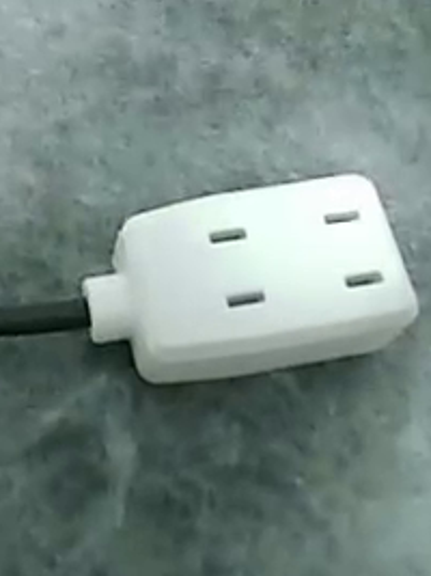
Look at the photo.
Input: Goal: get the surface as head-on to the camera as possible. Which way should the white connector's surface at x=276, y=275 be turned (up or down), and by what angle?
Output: turn it down by 21°
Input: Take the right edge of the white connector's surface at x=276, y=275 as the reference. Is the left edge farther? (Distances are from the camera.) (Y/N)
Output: N
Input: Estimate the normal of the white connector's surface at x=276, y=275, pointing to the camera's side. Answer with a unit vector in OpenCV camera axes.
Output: x=0.16, y=-0.34, z=-0.93
